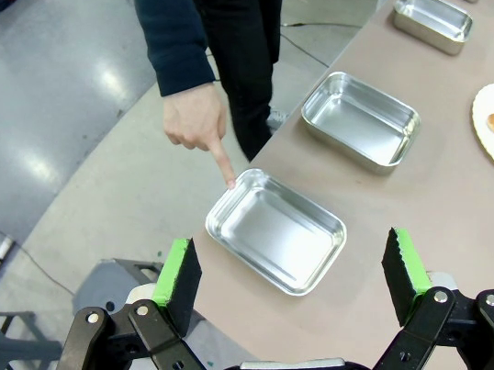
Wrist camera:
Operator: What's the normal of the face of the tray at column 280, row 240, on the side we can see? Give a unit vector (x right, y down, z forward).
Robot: (-0.14, -0.37, -0.92)
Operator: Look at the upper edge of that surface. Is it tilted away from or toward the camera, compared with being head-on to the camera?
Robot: away from the camera
